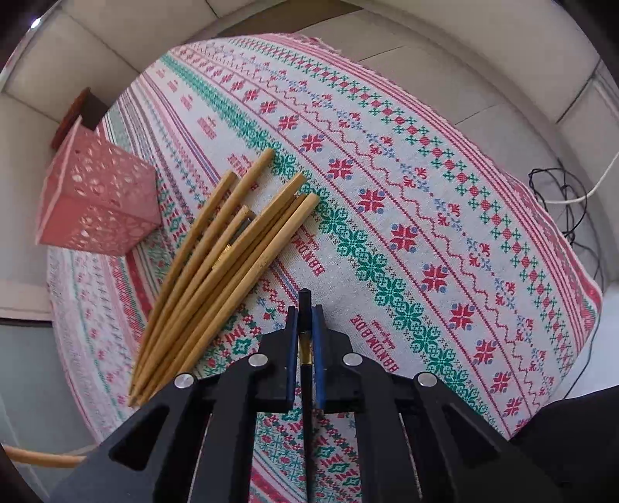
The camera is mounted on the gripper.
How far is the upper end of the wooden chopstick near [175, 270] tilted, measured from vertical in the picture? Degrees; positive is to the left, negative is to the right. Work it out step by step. Ends: upper [232, 171]; lower [133, 375]
Result: -26
